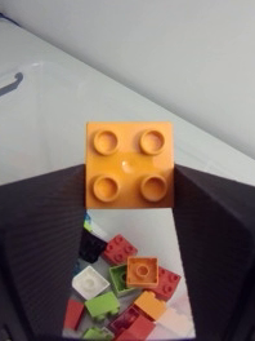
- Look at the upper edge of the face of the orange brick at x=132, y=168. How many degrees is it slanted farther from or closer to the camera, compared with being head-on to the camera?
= 3° closer.
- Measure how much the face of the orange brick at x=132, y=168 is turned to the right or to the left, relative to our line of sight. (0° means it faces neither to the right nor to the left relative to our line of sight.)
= 0°.
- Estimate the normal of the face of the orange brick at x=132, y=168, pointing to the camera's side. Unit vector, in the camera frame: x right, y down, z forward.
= x=-0.02, y=0.05, z=-1.00
